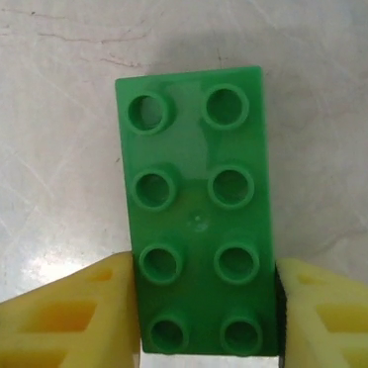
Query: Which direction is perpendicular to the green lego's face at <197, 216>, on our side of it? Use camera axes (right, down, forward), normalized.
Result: x=-0.17, y=0.23, z=-0.96
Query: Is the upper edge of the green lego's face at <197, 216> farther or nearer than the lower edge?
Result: Nearer.
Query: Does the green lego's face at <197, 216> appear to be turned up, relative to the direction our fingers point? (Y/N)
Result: Y
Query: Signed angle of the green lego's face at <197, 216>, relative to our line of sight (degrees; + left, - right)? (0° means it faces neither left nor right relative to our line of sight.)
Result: 8
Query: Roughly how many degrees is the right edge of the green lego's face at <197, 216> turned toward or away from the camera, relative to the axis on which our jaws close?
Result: 7° toward.
